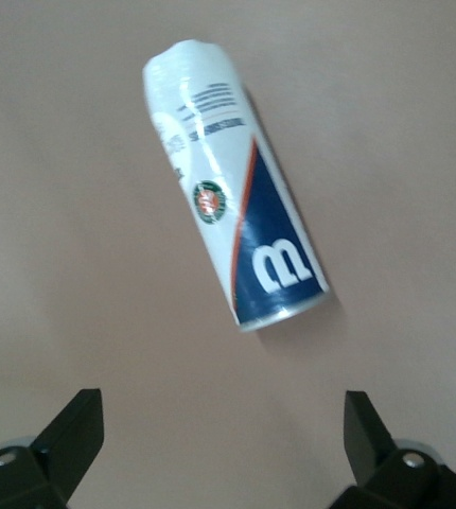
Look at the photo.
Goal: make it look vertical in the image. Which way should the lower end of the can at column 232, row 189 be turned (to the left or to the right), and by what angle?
Turn it 23 deg to the left

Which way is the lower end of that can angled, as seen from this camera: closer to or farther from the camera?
Closer to the camera

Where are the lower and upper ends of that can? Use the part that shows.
column 288, row 317 and column 171, row 46

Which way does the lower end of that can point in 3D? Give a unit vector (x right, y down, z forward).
[0.38, 0.91, -0.15]

